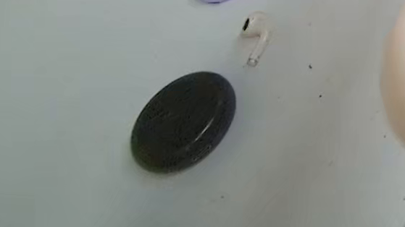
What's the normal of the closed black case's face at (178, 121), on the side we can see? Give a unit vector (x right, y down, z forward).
(-0.44, -0.46, -0.78)
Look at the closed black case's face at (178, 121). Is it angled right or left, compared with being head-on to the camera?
Left.
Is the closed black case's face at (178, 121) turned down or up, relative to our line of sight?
Up.
